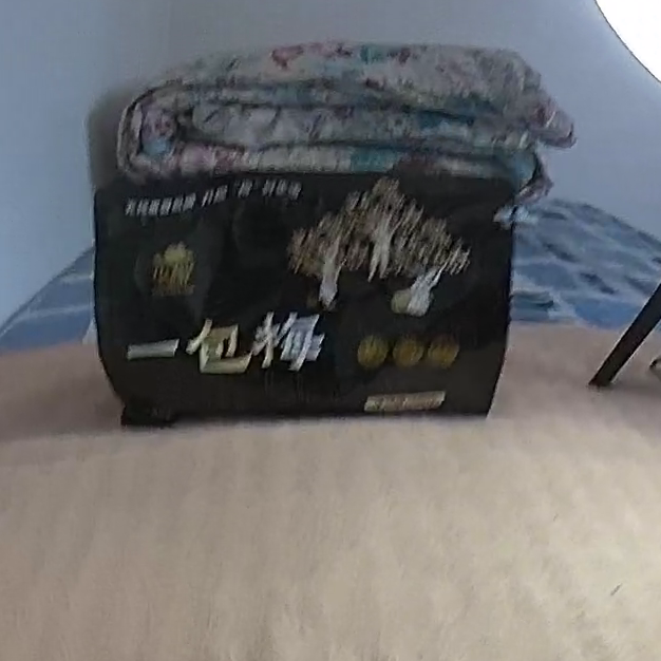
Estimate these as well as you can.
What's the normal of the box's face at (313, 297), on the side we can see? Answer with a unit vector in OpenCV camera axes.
x=0.02, y=0.18, z=-0.98

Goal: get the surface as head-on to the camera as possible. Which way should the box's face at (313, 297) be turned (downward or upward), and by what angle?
turn it 7 degrees upward

